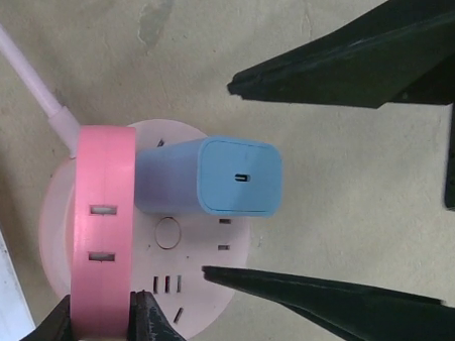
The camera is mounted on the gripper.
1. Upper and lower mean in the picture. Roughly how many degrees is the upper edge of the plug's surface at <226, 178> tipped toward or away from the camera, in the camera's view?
2 degrees away
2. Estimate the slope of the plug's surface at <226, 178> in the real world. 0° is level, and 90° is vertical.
14 degrees
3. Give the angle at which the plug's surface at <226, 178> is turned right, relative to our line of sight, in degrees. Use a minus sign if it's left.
40
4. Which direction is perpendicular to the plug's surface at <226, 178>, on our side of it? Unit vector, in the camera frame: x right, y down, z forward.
[0.64, -0.04, -0.76]
